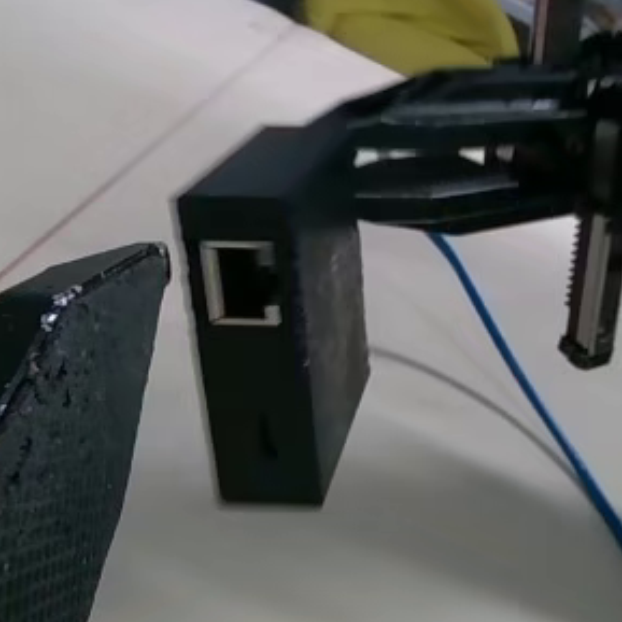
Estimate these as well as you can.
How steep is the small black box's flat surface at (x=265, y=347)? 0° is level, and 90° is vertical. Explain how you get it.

Normal (right, down, forward): x=-0.16, y=0.45, z=-0.88
Up: x=0.36, y=-0.75, z=-0.56
Result: 84°

